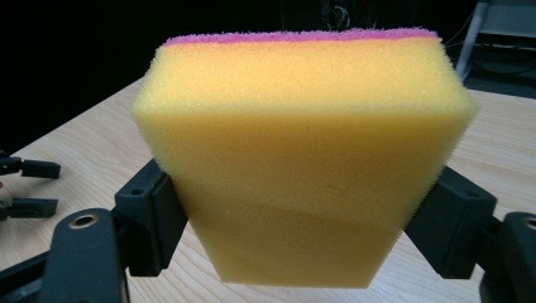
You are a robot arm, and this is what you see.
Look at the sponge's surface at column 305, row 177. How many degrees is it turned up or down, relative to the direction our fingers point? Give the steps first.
Normal (right, down, forward): (-0.08, 0.74, -0.66)
Fingers: (-0.01, -0.31, 0.95)
Result: 30 degrees down.
